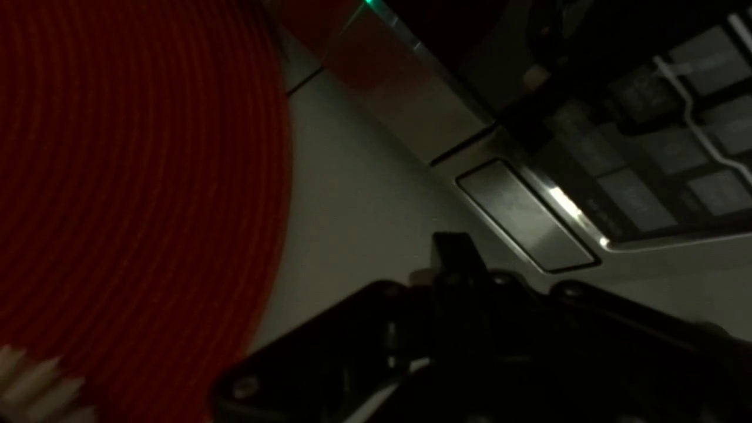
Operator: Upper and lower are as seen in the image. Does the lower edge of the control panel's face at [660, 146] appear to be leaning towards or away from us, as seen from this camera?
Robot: away from us
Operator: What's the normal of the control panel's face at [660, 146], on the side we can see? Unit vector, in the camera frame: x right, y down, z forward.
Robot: (-0.49, 0.68, -0.54)
